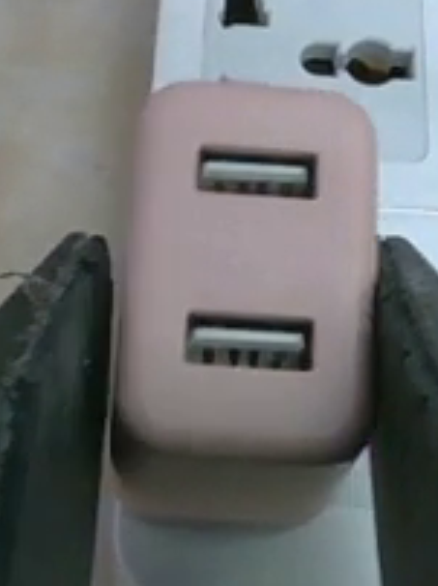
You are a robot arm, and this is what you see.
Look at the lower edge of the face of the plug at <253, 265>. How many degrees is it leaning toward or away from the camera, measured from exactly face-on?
toward by 17°

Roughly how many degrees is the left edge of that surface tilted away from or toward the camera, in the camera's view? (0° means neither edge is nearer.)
toward by 5°

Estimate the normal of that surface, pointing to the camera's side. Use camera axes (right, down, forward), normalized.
[0.05, -0.27, -0.96]

